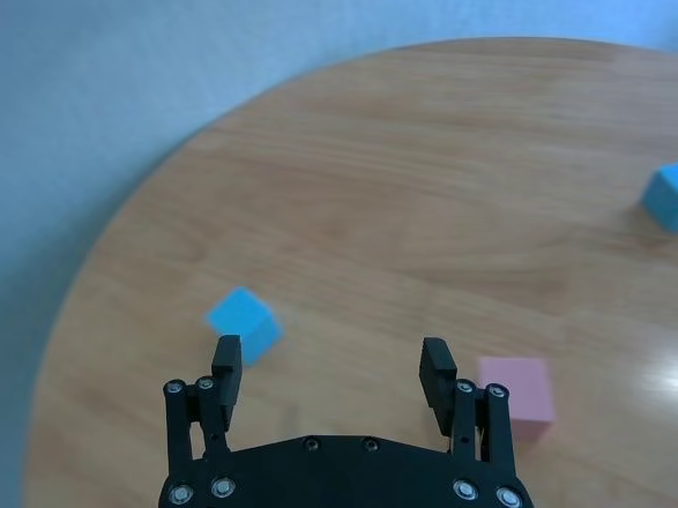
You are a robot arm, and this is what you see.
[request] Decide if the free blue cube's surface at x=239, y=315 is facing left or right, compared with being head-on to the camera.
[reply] left
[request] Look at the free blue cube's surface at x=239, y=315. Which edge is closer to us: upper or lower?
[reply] the lower edge
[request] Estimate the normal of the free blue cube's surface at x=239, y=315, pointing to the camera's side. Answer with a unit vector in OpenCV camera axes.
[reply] (-0.13, -0.58, -0.80)
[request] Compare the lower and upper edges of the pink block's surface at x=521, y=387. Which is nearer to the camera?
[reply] the lower edge
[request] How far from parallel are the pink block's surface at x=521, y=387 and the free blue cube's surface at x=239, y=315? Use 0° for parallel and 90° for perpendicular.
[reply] 3°
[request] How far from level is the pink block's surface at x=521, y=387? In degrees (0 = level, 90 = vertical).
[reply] 2°
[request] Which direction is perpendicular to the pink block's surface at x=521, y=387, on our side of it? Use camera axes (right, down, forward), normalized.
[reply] (-0.17, -0.60, -0.78)
